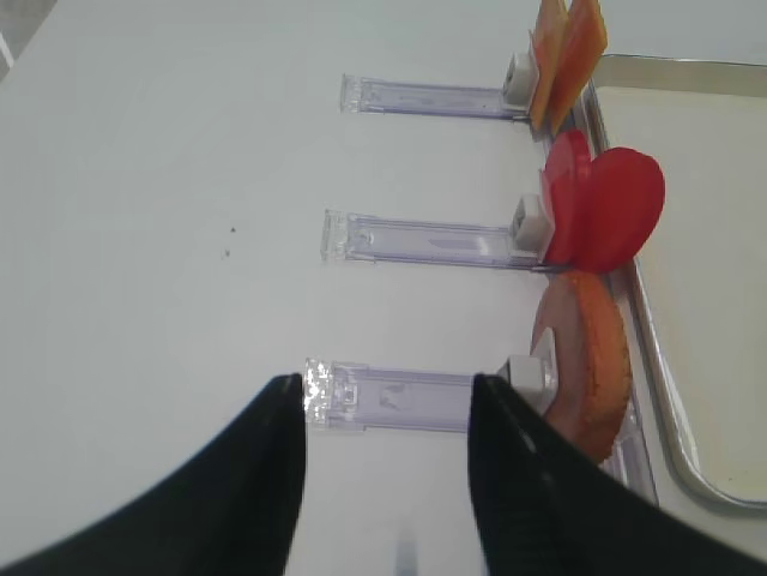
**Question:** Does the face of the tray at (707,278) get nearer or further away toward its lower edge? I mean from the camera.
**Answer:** nearer

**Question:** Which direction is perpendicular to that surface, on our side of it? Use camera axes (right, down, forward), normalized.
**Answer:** (0.00, -0.55, -0.84)

